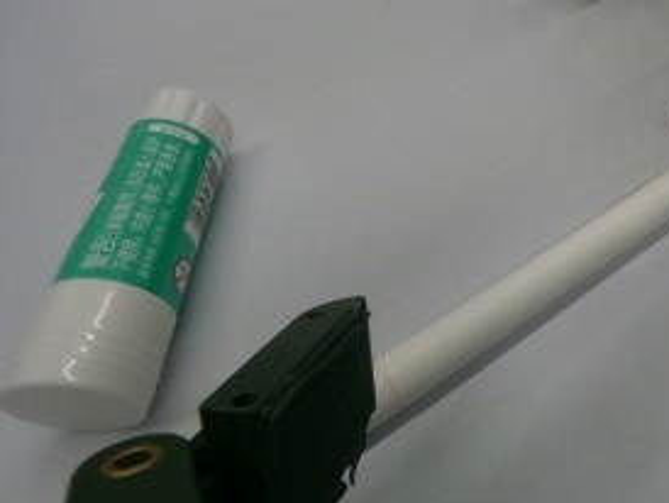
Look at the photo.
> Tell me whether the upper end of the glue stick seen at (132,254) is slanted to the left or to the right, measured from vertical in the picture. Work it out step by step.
Ends: upper (199,96); lower (59,428)
Result: right
